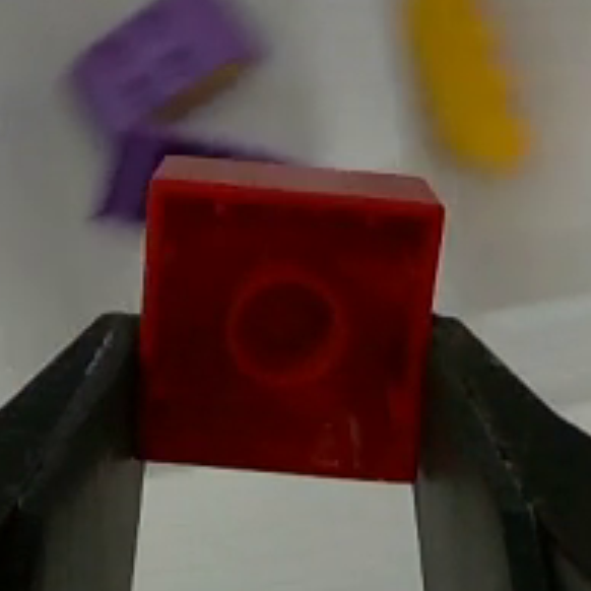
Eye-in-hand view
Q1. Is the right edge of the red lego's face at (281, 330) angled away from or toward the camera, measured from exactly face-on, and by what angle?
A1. 0°

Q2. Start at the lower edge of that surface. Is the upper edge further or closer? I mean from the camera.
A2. Closer

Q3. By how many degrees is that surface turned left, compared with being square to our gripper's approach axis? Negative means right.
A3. -1

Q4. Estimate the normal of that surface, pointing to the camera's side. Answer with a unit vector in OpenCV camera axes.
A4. (0.01, 0.27, -0.96)

